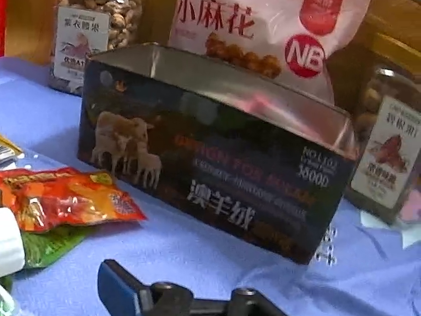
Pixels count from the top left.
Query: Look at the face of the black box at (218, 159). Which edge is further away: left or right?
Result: the left edge
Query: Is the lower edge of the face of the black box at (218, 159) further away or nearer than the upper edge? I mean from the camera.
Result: further away
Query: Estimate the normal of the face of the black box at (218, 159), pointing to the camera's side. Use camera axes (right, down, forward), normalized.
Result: [-0.31, 0.29, -0.90]
